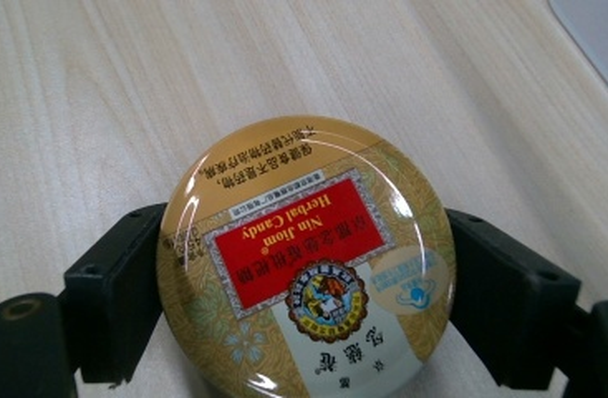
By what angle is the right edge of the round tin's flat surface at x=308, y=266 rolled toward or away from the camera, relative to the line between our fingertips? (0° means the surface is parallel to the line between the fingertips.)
1 degree toward.
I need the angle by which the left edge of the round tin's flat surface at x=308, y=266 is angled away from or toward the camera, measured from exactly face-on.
6 degrees toward.
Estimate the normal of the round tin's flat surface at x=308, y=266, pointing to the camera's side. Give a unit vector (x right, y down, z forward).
[0.09, -0.19, -0.98]
